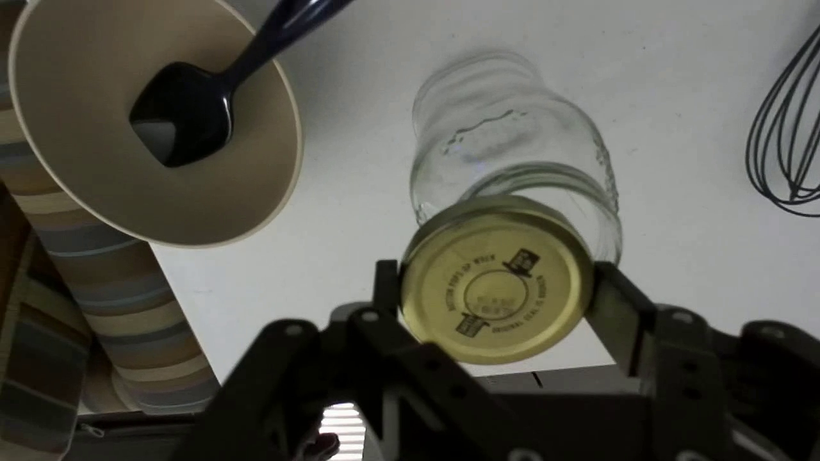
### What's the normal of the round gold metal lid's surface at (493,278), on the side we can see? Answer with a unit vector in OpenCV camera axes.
x=0.01, y=0.37, z=-0.93

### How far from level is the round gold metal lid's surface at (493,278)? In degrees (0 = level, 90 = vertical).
8°

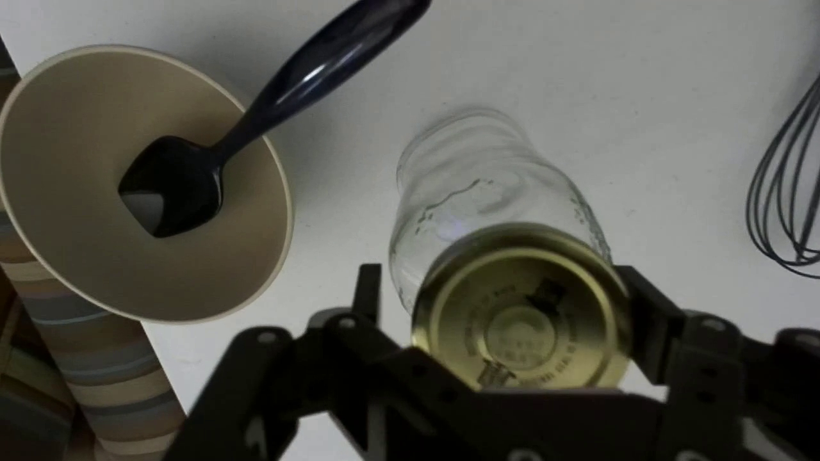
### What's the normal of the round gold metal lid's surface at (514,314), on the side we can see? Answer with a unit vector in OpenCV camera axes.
x=-0.08, y=0.12, z=-0.99

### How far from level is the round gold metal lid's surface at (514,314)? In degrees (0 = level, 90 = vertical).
17°

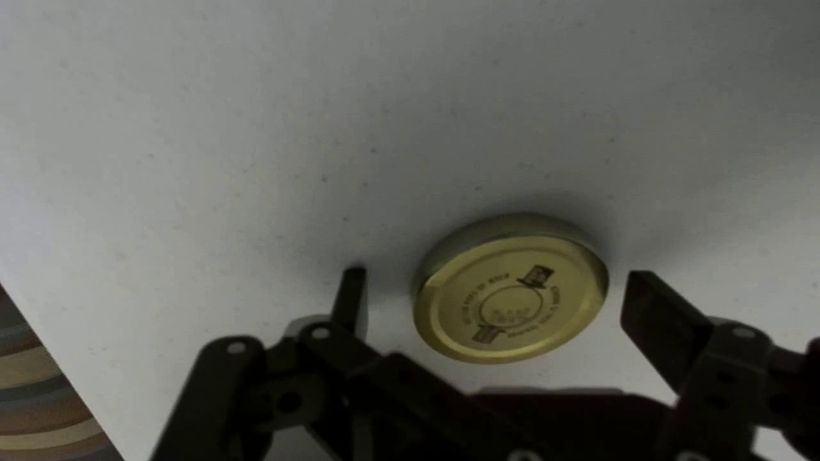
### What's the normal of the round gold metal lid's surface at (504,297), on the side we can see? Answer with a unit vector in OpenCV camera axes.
x=0.08, y=0.61, z=-0.79

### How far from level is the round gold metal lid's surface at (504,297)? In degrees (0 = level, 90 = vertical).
2°

